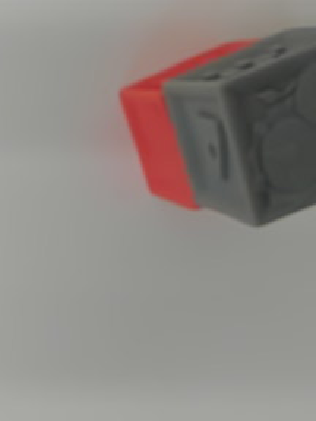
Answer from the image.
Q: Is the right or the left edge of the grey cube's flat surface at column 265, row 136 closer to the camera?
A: the left edge
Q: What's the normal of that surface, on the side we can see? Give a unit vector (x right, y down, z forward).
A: x=0.40, y=0.12, z=-0.91
